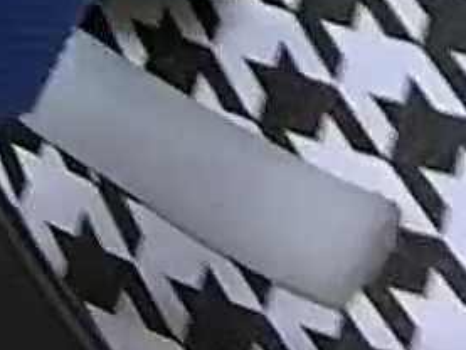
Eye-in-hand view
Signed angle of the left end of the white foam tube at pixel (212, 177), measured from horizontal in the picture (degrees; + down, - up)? -30
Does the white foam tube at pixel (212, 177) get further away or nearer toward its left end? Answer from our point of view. Further away.
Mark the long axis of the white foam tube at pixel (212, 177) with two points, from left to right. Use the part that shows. (50, 71) and (384, 266)
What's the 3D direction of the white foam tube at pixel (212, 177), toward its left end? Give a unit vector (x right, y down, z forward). x=-0.80, y=-0.46, z=0.38
